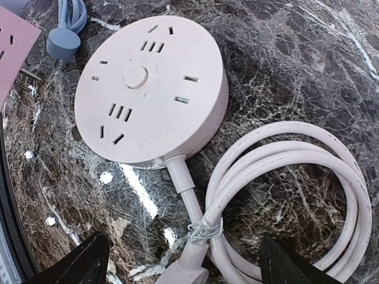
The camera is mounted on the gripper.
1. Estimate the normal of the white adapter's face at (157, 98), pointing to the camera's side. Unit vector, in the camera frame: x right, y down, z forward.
(-0.25, -0.20, -0.95)
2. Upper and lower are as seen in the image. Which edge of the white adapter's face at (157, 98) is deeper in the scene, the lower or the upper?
the upper edge
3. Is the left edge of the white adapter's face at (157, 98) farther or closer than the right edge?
farther
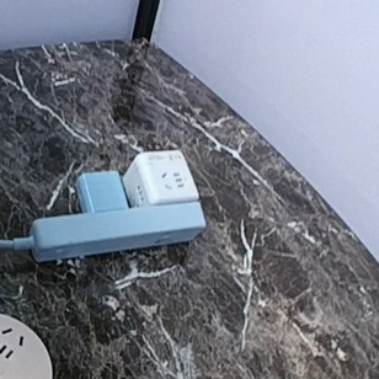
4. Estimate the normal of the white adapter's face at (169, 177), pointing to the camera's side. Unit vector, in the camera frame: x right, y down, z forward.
(0.42, -0.48, -0.77)
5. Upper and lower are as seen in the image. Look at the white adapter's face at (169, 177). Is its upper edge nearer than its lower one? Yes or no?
no
